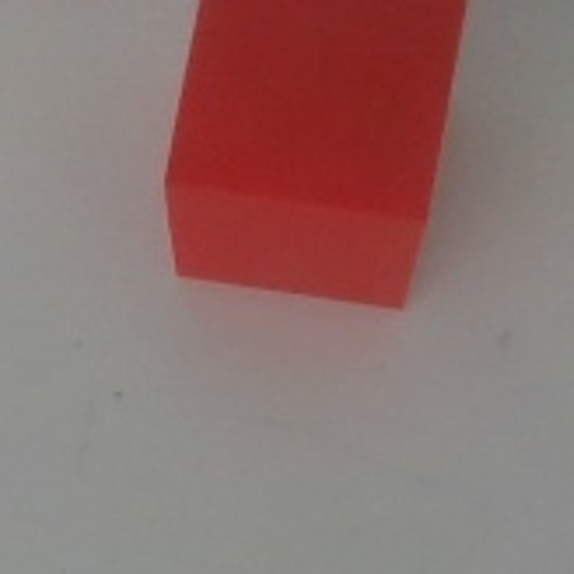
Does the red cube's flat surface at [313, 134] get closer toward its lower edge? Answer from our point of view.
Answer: yes
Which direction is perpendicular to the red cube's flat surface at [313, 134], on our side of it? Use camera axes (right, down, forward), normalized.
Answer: (0.01, -0.34, -0.94)
